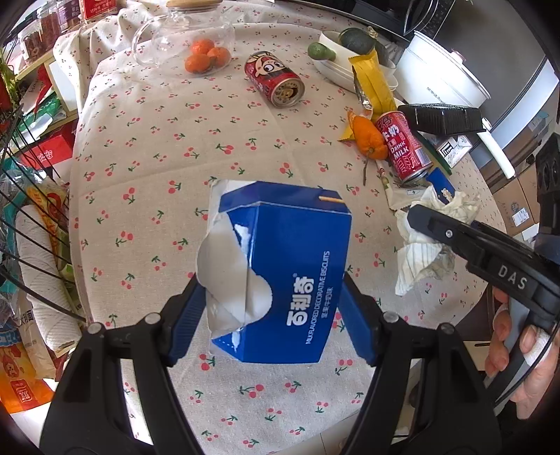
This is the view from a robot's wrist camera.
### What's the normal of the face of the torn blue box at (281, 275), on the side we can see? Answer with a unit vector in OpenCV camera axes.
(0.18, 0.09, -0.98)

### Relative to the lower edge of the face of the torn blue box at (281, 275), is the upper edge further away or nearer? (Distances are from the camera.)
nearer

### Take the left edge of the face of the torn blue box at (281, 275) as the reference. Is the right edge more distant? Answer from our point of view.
yes

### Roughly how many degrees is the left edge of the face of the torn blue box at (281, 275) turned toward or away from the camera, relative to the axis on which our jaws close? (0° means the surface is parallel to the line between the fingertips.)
7° toward the camera

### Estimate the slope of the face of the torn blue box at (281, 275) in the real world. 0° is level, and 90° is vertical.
27°

